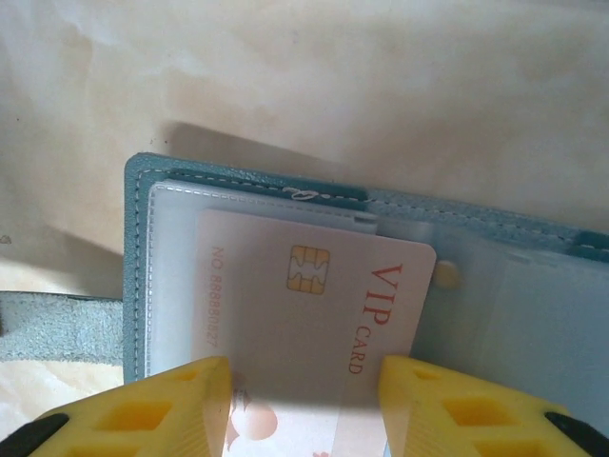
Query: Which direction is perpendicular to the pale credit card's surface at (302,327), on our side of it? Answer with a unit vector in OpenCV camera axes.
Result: [-0.14, 0.26, -0.96]
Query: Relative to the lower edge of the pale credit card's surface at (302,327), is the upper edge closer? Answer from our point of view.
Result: Yes.
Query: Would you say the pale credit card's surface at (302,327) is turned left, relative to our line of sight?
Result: Yes.
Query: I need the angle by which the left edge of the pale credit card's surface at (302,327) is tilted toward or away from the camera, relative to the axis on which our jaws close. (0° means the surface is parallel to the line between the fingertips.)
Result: 8 degrees away.
